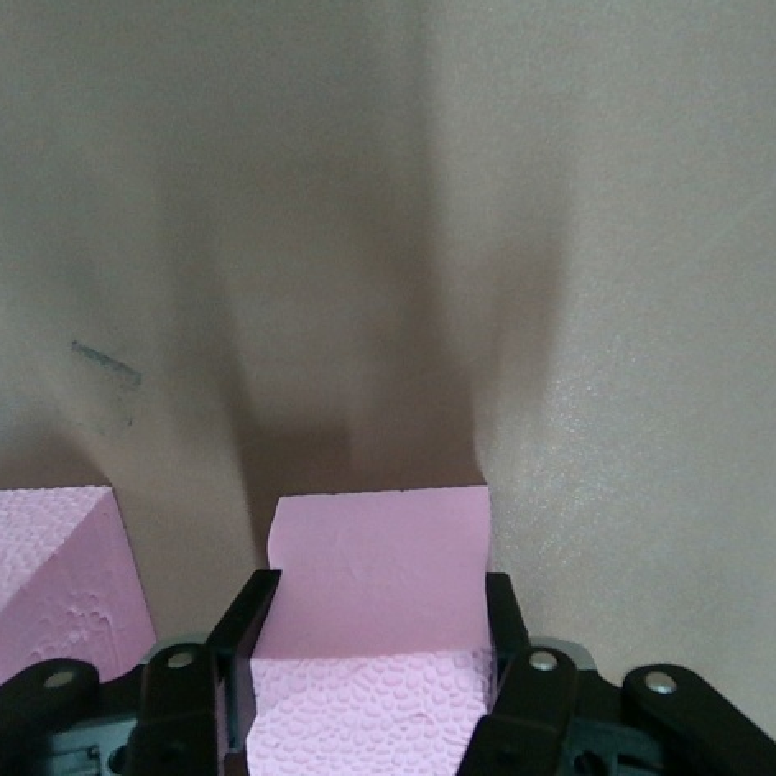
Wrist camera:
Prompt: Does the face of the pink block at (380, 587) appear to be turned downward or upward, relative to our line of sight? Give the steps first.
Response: Normal (right, down, forward): [-0.11, -0.90, -0.43]
Result: up

